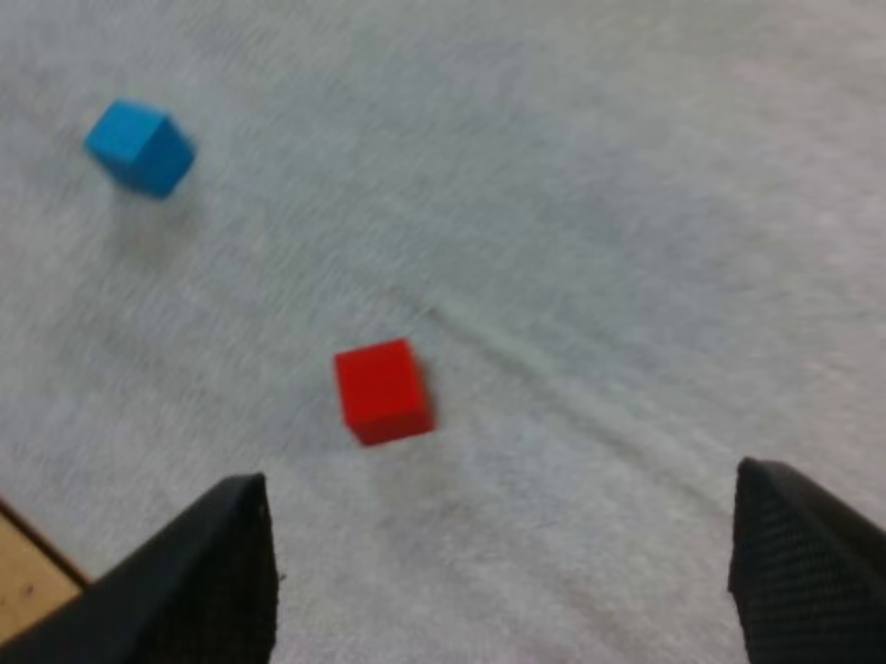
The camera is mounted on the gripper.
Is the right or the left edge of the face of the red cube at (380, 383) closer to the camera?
Right.

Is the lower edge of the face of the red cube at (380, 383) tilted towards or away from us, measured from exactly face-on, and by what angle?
17 degrees towards.

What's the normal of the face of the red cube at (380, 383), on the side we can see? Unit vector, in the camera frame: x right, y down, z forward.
x=-0.14, y=-0.35, z=-0.93

